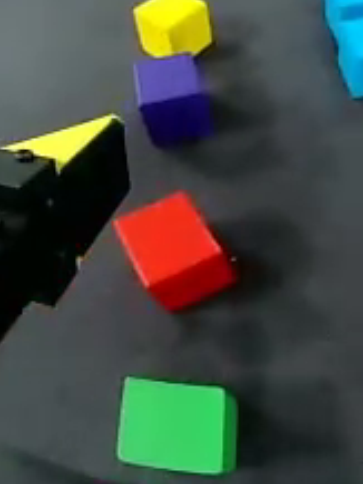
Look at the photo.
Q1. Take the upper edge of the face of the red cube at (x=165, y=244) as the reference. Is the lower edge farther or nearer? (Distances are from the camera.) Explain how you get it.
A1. Normal (right, down, forward): x=-0.20, y=-0.42, z=-0.88
Result: nearer

